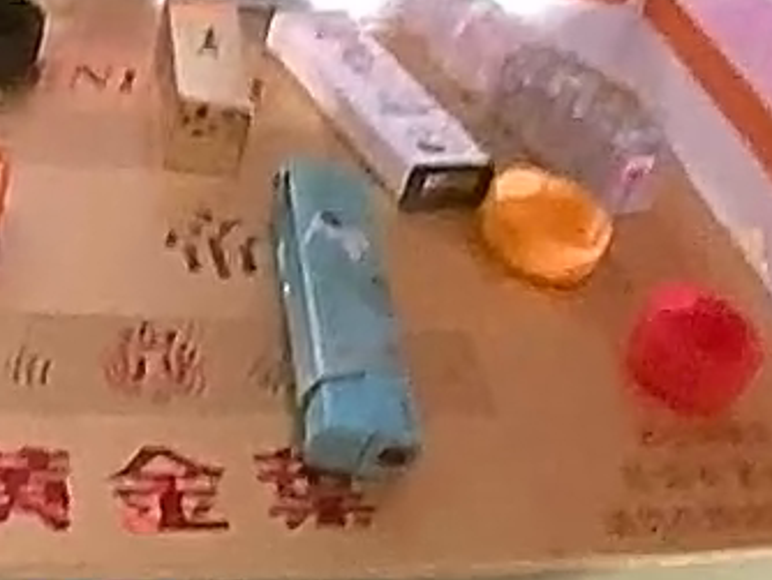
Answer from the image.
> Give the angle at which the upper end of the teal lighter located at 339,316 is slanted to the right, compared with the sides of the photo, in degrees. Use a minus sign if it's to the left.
-10
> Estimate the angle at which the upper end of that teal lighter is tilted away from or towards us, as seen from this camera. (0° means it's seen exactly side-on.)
Away from us by 46°.
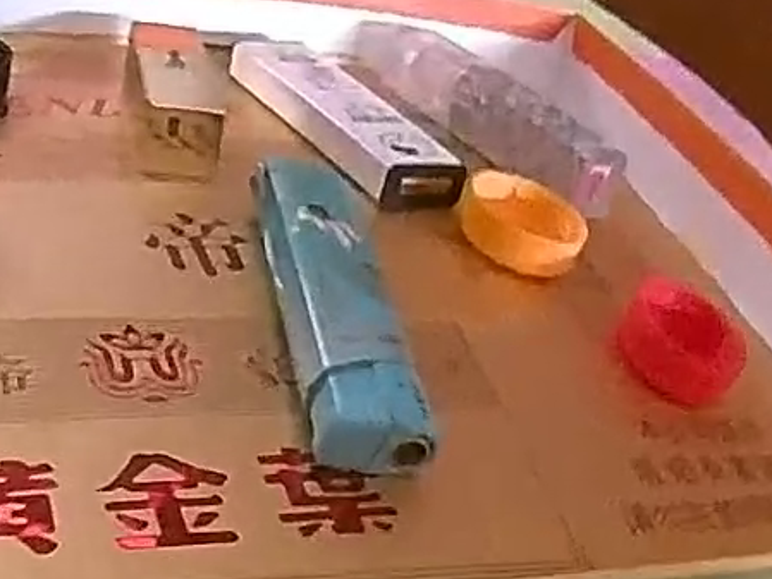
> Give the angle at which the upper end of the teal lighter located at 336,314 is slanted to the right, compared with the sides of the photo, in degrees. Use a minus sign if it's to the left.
-15
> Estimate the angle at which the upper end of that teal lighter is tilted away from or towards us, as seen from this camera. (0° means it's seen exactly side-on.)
Away from us by 49°.
